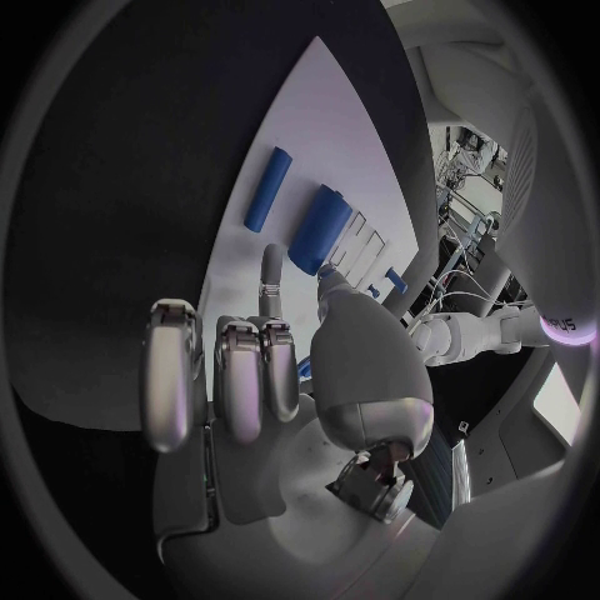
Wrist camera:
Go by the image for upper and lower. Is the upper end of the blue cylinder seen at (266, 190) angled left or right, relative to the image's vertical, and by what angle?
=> Right by 23 degrees
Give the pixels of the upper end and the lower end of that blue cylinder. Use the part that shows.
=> (284, 150) and (251, 230)
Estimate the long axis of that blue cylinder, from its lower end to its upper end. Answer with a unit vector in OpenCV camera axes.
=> [0.51, -0.75, -0.43]
